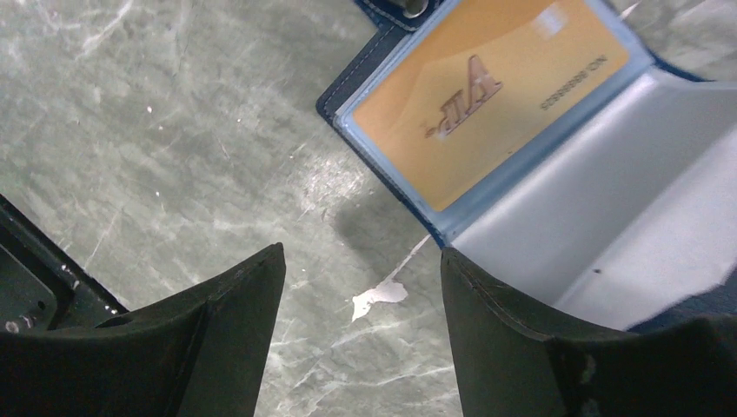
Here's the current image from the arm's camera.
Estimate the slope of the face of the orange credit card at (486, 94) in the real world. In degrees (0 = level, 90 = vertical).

1 deg.

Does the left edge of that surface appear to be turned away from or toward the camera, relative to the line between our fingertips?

Away from the camera.

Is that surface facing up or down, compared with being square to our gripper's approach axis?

Up.

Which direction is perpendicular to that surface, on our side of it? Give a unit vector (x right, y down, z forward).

x=-0.26, y=0.24, z=-0.94

